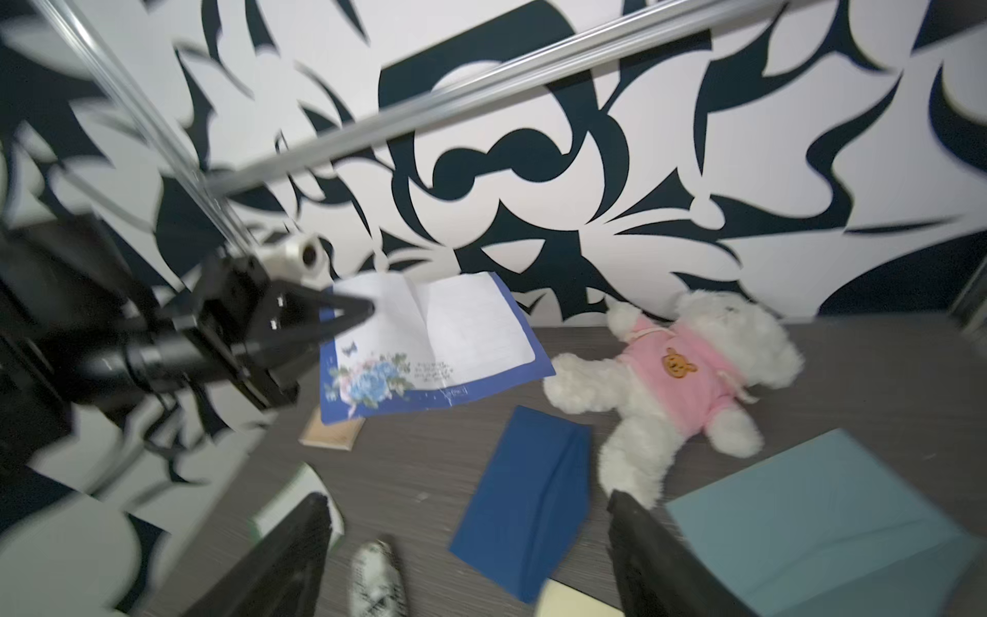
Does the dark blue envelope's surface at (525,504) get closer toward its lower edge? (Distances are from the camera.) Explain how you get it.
Normal (right, down, forward): [-0.30, -0.73, -0.62]
Result: Yes
